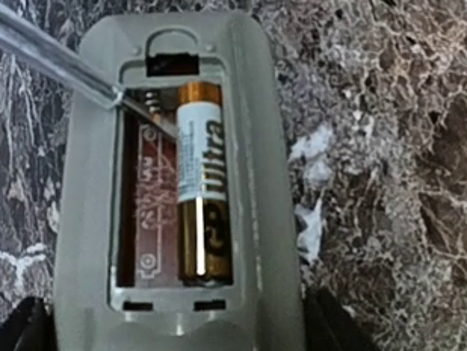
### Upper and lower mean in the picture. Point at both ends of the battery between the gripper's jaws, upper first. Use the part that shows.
(197,82) and (205,285)

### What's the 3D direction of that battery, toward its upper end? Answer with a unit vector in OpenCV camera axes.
x=-0.07, y=-0.92, z=0.39

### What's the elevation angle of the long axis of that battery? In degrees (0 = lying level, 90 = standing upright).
17 degrees

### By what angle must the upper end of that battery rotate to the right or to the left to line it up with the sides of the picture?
turn it to the right by 2 degrees

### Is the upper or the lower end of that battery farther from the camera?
the upper end

